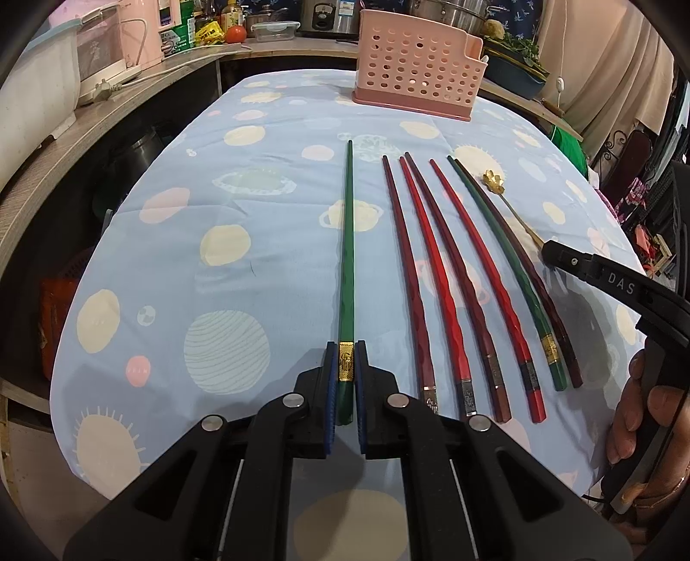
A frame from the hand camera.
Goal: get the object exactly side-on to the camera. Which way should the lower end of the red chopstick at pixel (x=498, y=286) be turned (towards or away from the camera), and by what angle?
turn it away from the camera by 28°

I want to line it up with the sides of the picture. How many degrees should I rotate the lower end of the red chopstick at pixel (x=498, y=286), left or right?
turn it left by 23°

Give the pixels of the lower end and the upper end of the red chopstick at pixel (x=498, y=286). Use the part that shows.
(x=539, y=422) and (x=430, y=159)

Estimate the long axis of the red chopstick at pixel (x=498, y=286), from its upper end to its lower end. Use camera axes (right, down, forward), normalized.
[0.12, 0.84, -0.53]

